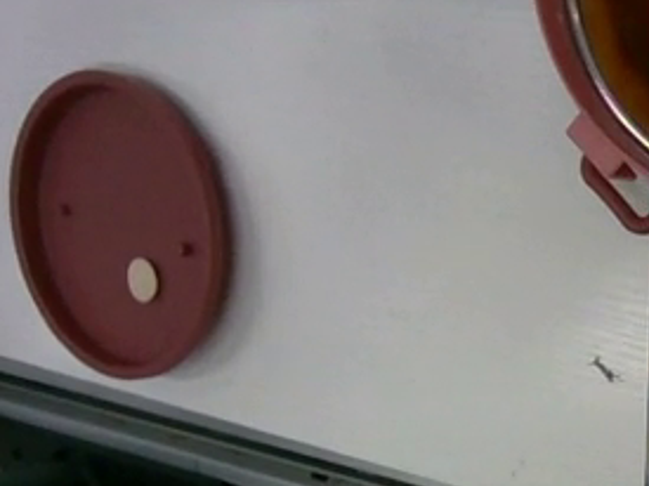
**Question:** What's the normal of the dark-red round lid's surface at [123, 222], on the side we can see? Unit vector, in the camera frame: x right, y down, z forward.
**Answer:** (-0.73, 0.09, -0.68)

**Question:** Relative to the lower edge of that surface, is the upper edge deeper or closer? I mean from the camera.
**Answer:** Closer.

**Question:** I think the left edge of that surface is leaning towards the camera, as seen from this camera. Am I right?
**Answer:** No.

